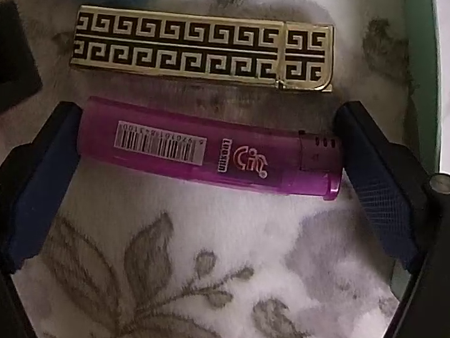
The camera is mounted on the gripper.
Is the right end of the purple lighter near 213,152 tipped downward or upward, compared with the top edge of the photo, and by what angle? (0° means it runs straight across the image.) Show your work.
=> Ends: right 347,171; left 80,121
Result: 11 degrees down
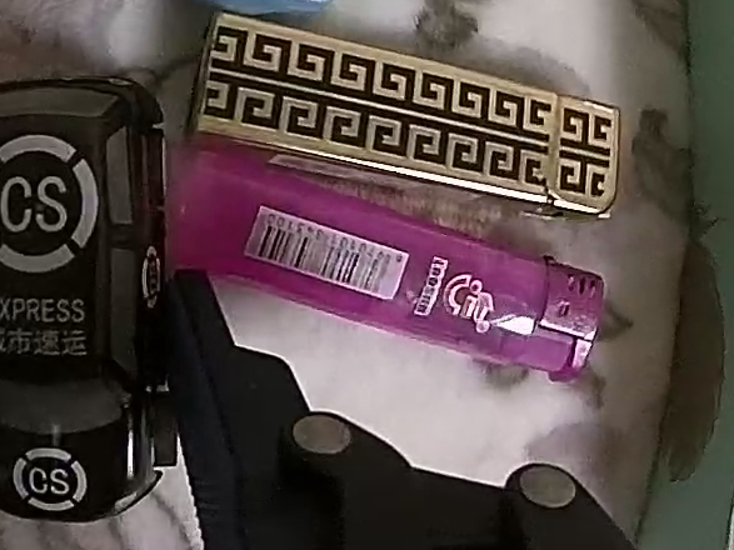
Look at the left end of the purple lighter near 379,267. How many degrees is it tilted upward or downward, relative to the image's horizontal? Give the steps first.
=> Ends: left 162,191; right 594,338
Result: 19 degrees up
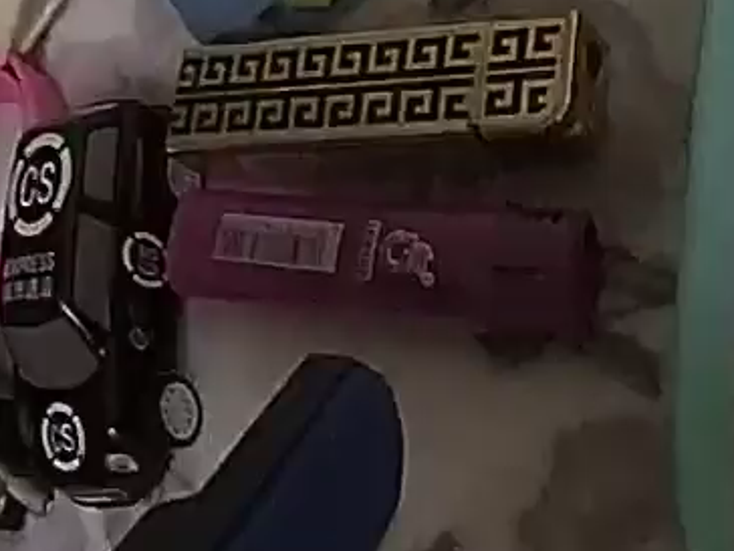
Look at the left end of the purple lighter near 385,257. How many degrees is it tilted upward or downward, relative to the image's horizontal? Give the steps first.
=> Ends: left 170,229; right 601,279
Result: 7 degrees up
